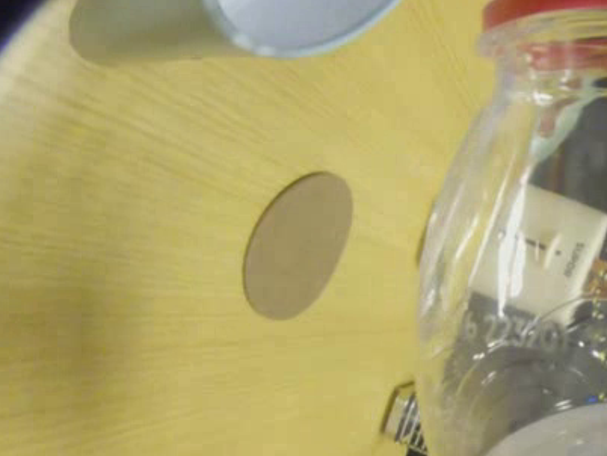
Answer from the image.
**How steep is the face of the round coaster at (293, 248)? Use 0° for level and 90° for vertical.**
0°.

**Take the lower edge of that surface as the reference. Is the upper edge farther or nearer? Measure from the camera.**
Nearer.

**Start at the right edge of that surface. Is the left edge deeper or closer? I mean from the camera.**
Closer.

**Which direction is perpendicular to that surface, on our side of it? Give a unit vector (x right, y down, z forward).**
[0.70, 0.26, -0.66]

